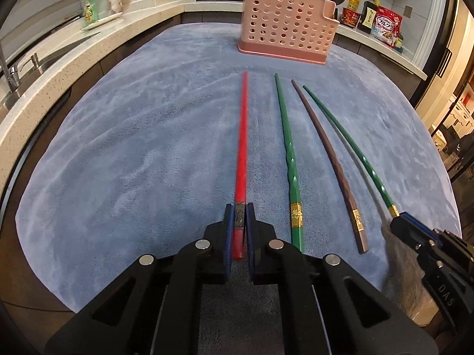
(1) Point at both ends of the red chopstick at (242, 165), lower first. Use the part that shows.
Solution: (237, 259) and (245, 71)
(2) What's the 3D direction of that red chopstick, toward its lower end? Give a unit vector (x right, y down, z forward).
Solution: (-0.05, 0.85, -0.52)
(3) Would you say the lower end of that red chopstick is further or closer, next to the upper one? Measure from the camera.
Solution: closer
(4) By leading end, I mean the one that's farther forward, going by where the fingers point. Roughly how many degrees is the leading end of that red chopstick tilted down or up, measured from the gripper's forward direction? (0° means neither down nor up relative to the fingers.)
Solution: up by 38 degrees
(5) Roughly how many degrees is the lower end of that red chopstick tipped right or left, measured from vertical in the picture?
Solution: left by 3 degrees
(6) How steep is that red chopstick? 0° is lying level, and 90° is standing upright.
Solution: 2 degrees
